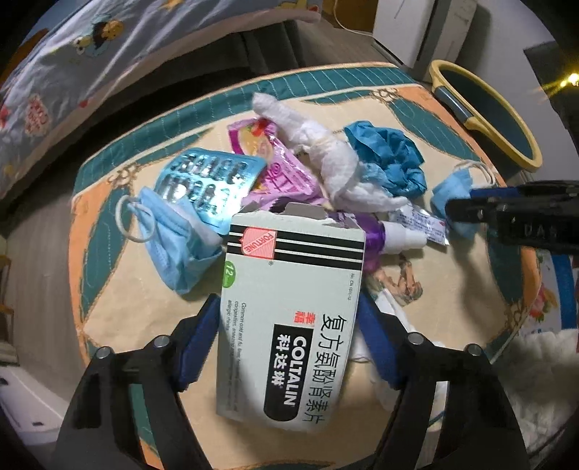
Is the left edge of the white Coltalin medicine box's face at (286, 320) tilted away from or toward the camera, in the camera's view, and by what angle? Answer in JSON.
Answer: {"direction": "away", "degrees": 3}
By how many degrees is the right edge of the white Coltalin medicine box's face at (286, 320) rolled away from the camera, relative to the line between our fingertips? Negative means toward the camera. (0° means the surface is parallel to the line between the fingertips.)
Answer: -3
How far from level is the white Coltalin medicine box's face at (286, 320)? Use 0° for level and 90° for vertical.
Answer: 14°
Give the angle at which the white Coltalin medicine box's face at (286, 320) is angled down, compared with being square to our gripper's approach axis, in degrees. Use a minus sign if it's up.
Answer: -21
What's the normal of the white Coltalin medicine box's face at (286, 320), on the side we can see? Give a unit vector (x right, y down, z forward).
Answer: [-0.03, -0.12, -0.99]
